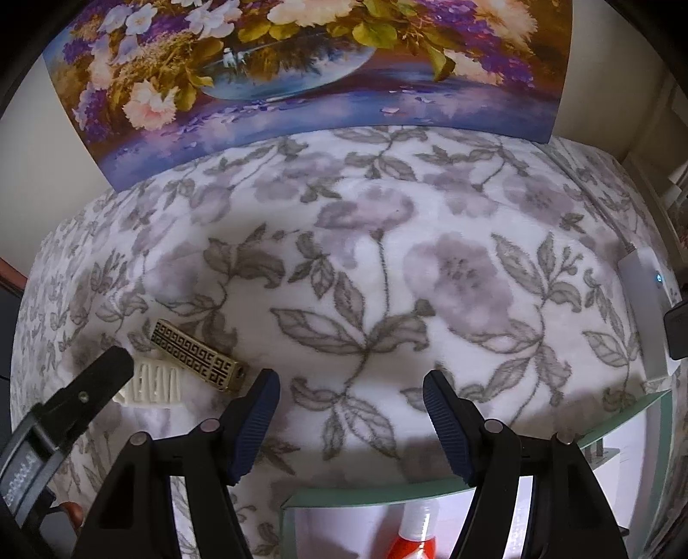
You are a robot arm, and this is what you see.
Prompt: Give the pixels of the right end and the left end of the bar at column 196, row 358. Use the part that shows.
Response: column 241, row 385 and column 152, row 328

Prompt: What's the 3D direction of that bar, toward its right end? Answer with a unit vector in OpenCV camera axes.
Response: (0.92, 0.28, -0.27)

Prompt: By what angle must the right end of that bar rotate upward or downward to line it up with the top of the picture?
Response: Turn it up by 33°.

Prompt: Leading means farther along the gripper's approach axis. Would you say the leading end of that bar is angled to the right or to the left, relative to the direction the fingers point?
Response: Left.

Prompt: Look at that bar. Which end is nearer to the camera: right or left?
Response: Right.

